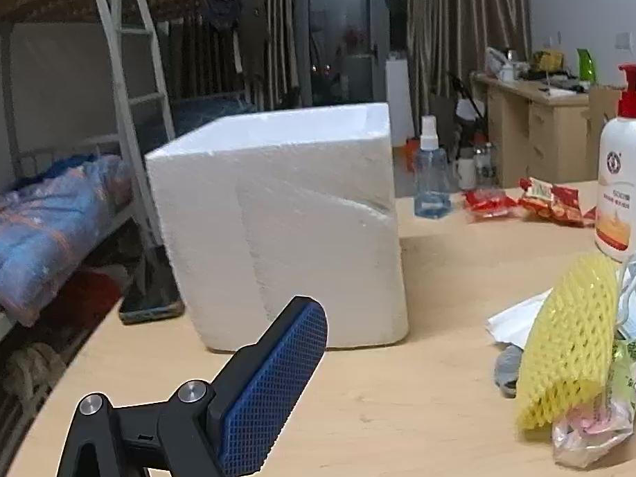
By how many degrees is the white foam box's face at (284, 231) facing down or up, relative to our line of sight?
down by 24°
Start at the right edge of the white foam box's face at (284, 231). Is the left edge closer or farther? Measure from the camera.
farther
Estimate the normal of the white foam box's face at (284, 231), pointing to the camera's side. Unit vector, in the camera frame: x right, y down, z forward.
(-0.13, 0.42, -0.90)
